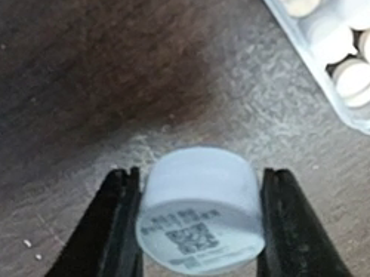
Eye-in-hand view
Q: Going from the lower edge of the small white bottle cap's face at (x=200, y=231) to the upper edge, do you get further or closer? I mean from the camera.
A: closer
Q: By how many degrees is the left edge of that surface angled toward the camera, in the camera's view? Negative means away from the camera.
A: -8
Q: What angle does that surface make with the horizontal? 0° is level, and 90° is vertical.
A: 18 degrees
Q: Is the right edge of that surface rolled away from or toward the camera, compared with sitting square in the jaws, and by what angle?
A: 5 degrees toward
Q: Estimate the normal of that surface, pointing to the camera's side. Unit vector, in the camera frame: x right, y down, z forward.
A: (-0.11, 0.67, -0.73)
